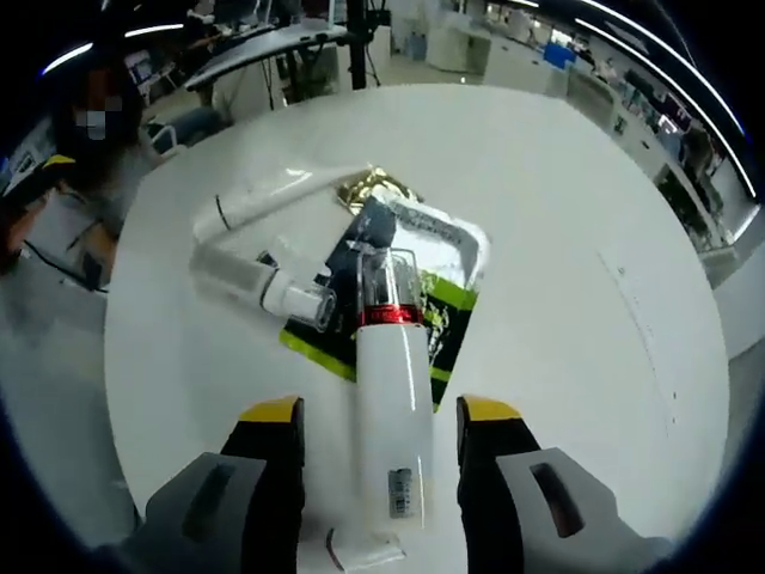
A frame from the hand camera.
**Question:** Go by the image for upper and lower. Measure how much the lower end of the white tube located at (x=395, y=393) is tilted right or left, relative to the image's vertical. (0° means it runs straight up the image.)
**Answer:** right by 2 deg

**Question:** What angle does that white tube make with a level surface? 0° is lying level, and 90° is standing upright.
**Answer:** 2 deg

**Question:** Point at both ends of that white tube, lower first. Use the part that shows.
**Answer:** (x=399, y=532) and (x=388, y=249)

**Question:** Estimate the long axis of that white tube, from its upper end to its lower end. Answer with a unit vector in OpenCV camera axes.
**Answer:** [0.04, 0.91, -0.42]

